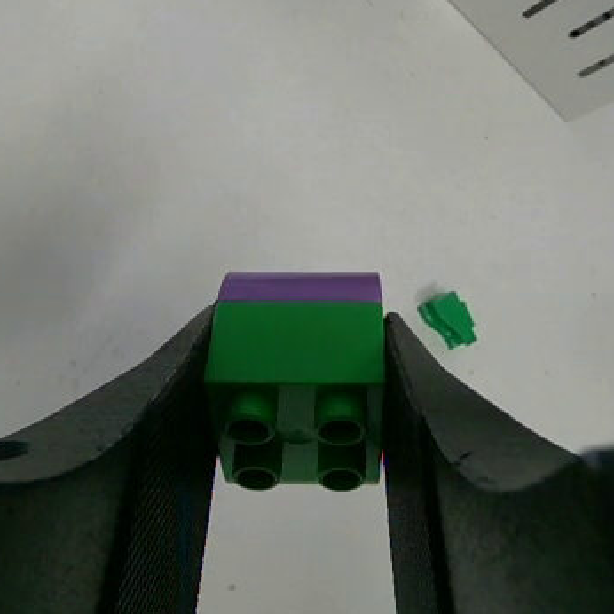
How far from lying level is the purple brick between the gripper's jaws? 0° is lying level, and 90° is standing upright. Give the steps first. Ends: right (380, 287); left (219, 287)
Axis, left to right (right, down, forward): [1.00, 0.00, -0.08]
Up: [0.54, -0.17, -0.83]
Result: 37°
